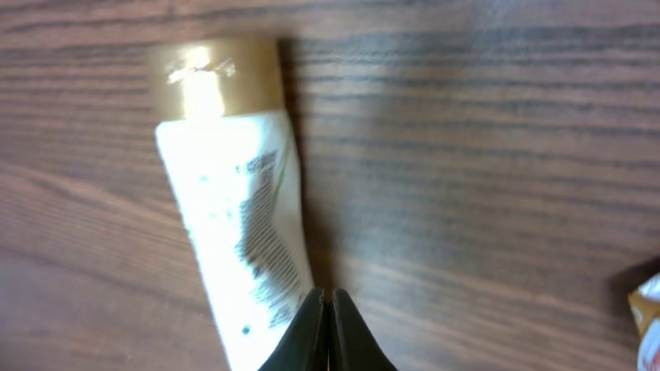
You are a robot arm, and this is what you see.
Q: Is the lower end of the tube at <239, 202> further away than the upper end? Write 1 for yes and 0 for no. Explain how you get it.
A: Ends: lower <271, 365>; upper <207, 39>
Axis, upper to lower (right, down, forward): (0.10, 0.95, 0.30)
Result: 1
